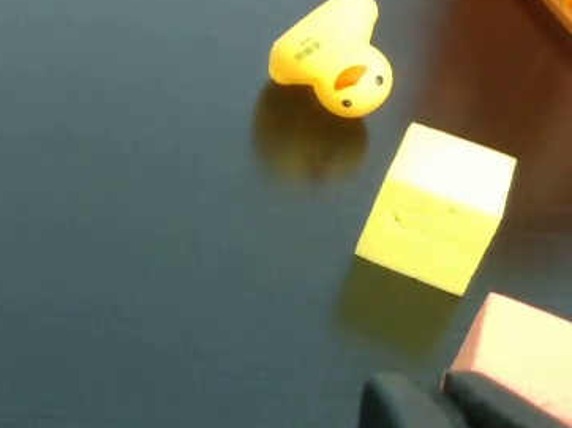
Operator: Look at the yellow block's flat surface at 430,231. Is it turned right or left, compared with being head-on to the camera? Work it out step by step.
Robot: Normal (right, down, forward): (-0.28, 0.53, -0.80)
Result: Left
